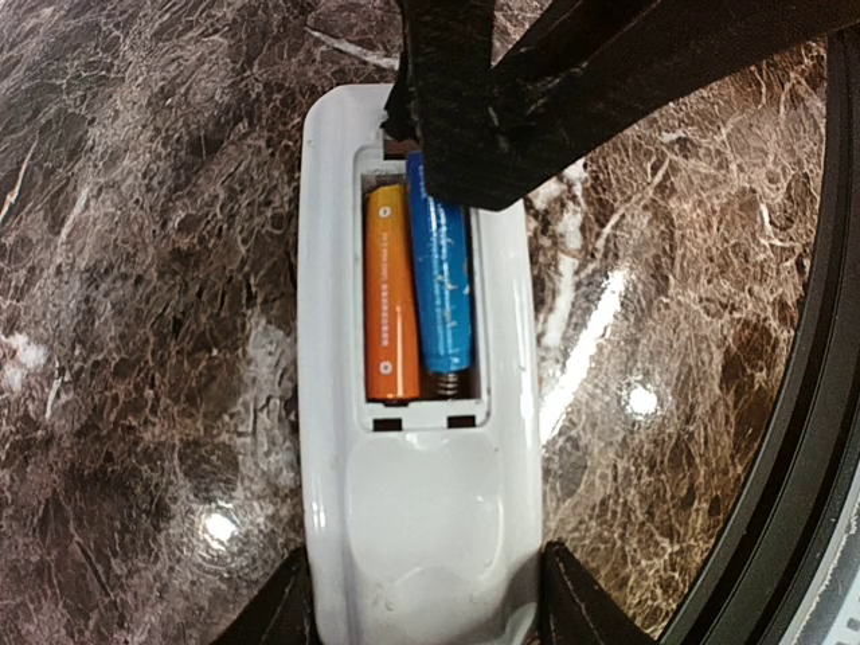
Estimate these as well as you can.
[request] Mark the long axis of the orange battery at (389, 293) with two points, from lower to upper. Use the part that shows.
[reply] (393, 400) and (386, 186)
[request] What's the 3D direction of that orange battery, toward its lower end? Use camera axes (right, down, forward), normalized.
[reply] (0.05, 0.99, -0.15)
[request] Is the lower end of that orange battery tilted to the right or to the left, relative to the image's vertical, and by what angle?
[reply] 2° to the right.
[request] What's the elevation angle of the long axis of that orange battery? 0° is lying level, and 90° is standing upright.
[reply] 0°.
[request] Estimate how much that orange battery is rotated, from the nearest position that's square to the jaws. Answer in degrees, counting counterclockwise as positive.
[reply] 2
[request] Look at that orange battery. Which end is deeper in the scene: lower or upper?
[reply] The upper end.
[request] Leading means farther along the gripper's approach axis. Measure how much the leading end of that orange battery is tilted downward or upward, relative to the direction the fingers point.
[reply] 58° upward.
